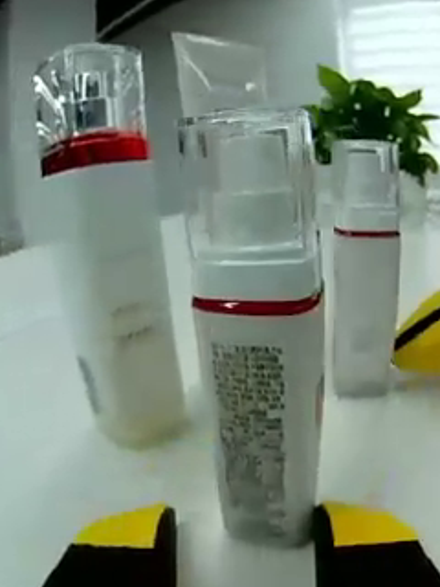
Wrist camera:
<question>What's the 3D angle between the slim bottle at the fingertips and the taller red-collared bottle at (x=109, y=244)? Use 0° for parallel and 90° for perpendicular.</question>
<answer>1 degree</answer>
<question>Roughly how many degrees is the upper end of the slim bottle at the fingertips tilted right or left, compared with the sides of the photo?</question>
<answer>3 degrees left</answer>
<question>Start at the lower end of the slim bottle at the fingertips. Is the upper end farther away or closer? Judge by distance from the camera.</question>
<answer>closer</answer>
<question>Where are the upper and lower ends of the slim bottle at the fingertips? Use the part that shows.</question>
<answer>(x=249, y=110) and (x=271, y=545)</answer>
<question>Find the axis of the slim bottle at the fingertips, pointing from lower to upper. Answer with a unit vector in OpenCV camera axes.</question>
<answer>[-0.08, -0.97, -0.24]</answer>
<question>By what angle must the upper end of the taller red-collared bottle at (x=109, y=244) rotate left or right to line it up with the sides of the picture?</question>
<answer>turn it 8 degrees right</answer>
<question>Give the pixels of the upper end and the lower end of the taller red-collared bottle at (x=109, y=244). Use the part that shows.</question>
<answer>(x=93, y=42) and (x=147, y=445)</answer>
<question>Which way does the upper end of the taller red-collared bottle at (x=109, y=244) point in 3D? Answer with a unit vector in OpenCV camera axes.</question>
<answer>[-0.09, -0.97, -0.24]</answer>
